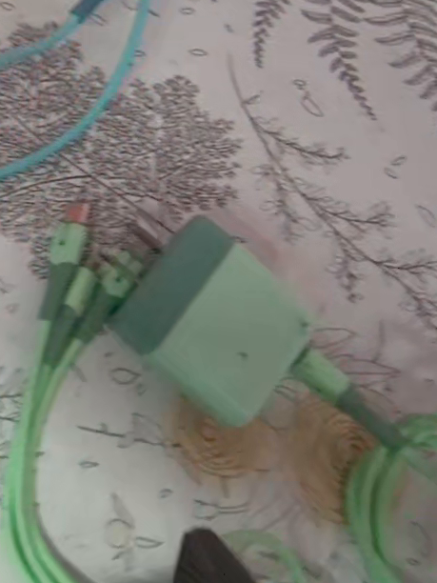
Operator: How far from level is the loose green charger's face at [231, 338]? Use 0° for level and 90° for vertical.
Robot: 4 degrees
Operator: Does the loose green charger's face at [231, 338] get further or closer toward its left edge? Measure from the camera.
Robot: closer
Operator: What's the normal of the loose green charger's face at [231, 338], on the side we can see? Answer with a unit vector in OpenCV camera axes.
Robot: (0.30, -0.07, -0.95)
